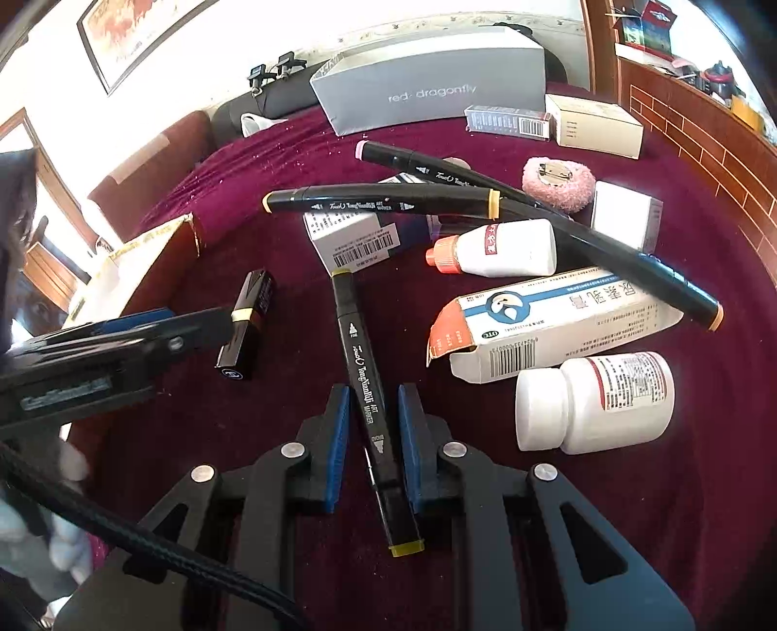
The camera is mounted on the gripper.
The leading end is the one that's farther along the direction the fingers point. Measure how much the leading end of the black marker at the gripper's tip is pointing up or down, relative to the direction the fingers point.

up by 36 degrees

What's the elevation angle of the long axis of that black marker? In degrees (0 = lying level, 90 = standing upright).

0 degrees

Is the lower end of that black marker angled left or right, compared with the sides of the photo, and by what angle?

right by 14 degrees

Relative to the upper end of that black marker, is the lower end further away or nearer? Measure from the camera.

nearer

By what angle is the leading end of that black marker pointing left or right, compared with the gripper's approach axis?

left by 15 degrees

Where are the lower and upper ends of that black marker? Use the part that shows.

(408, 555) and (339, 270)

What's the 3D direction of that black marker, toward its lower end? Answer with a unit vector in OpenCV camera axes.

(0.25, 0.74, -0.62)

